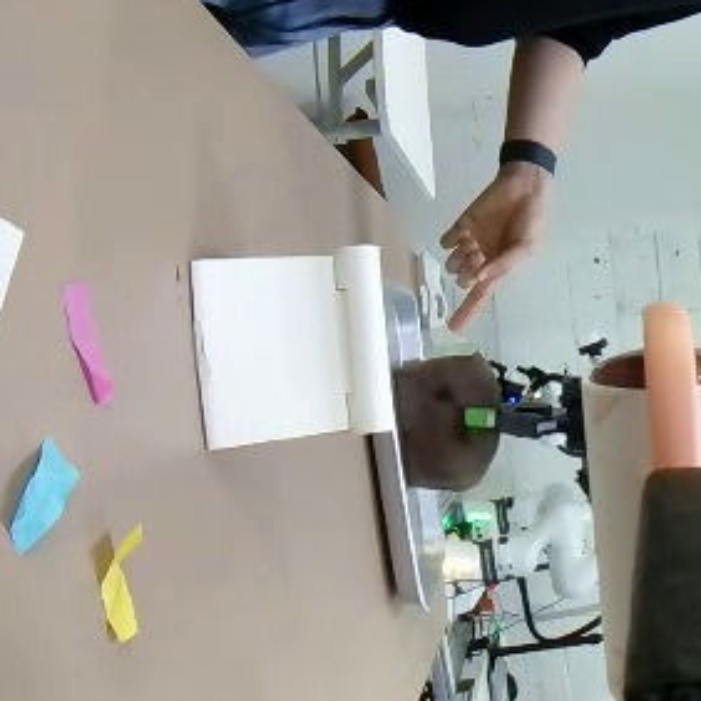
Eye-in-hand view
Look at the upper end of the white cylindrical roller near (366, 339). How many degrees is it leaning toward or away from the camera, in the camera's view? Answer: Away by 3°.
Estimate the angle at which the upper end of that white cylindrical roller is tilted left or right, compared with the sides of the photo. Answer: Left by 6°.
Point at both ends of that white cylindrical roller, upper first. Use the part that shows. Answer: (357, 246) and (377, 432)
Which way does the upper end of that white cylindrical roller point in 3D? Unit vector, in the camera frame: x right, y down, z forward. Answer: [-0.12, -0.99, 0.03]
